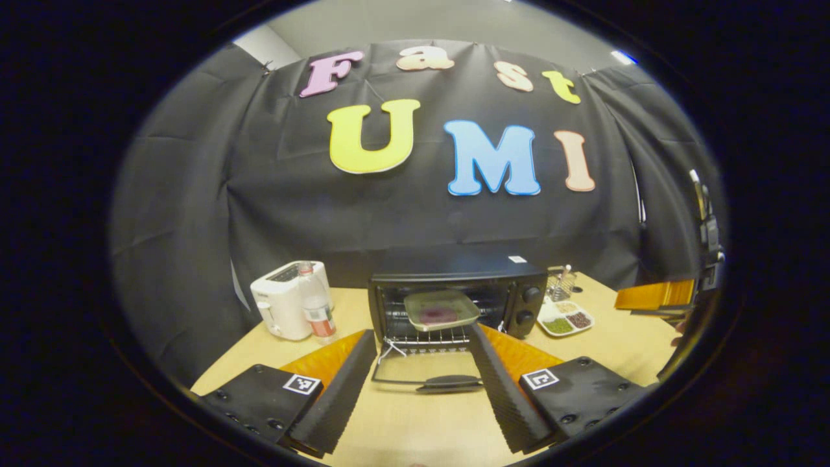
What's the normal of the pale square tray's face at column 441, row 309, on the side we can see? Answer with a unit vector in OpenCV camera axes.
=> x=-0.05, y=-0.98, z=-0.21
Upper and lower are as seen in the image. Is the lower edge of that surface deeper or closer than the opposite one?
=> Closer
